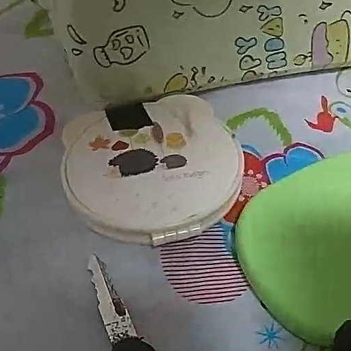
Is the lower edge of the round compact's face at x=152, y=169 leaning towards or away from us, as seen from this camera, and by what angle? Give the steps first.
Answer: Normal (right, down, forward): [-0.02, -0.68, -0.73]
Result: 44 degrees towards us
